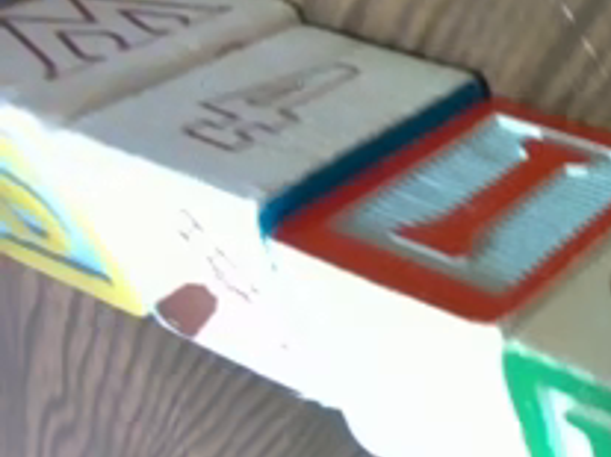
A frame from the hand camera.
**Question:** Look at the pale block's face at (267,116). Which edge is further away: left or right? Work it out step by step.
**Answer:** Normal (right, down, forward): (-0.28, -0.79, -0.55)
Result: The left edge

